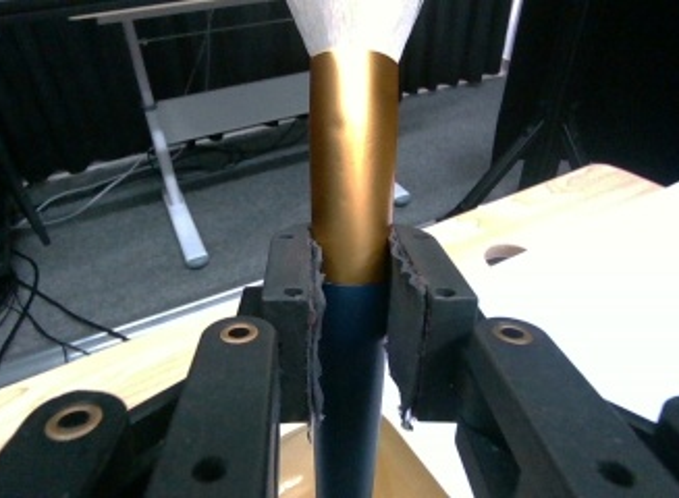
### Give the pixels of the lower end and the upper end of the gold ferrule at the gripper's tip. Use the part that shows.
(349, 283) and (357, 49)

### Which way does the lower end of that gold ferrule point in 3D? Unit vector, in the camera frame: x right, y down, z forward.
[-0.03, 0.98, 0.18]

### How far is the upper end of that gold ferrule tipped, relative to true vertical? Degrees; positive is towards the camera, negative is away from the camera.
-27

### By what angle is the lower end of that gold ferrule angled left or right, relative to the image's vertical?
2° left.

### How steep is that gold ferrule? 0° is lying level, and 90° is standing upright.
62°.

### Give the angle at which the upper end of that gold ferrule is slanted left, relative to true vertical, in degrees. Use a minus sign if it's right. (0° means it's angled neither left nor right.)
-5

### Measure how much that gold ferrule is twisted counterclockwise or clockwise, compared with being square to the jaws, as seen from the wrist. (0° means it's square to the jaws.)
1° clockwise.

